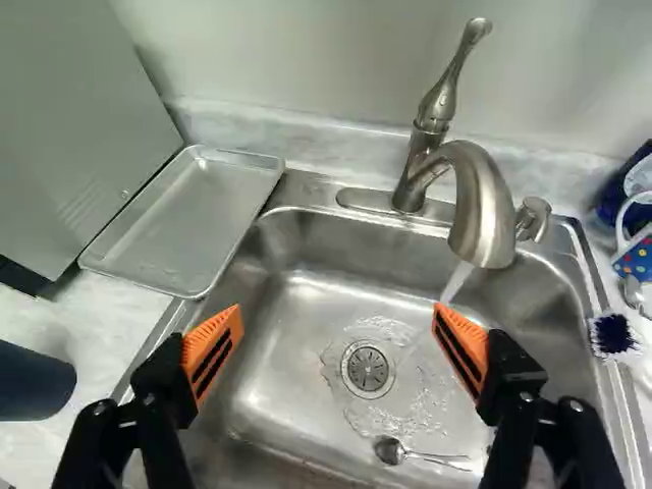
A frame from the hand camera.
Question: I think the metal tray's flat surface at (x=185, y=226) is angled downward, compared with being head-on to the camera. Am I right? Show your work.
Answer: Normal (right, down, forward): [-0.02, -0.59, -0.81]
Result: Nope

